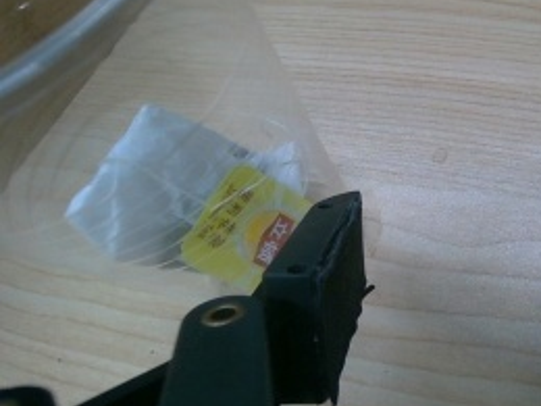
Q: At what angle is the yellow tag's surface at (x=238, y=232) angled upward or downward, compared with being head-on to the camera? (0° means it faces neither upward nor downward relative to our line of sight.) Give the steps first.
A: Normal (right, down, forward): [0.28, 0.04, -0.96]
Result: down by 5 deg
